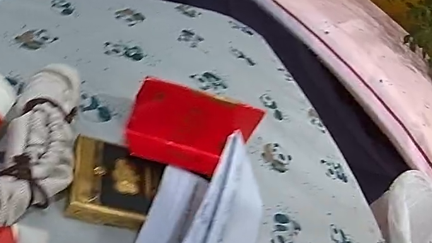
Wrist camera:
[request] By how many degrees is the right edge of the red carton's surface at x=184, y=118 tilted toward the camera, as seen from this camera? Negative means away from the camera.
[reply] -6
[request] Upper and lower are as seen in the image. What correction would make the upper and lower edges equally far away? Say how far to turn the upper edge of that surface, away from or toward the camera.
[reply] turn it 37 deg away from the camera
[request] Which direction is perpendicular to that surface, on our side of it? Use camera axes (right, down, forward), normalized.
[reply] [0.14, 0.61, -0.78]
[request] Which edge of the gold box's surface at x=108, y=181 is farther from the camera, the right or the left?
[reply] right
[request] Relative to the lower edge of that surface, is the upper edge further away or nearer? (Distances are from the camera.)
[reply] further away
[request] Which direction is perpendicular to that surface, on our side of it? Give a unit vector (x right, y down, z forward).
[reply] [0.45, -0.70, -0.55]
